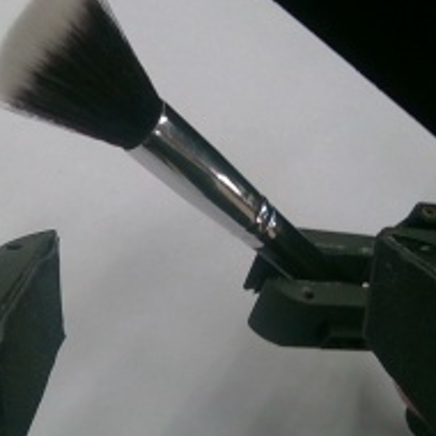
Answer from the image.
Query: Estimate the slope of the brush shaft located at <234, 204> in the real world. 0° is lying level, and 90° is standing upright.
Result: 23°
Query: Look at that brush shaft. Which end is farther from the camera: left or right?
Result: the right end
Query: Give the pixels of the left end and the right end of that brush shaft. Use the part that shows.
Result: <145, 127> and <324, 283>
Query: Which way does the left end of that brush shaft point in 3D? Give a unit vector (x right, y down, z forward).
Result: x=-0.62, y=-0.51, z=-0.60
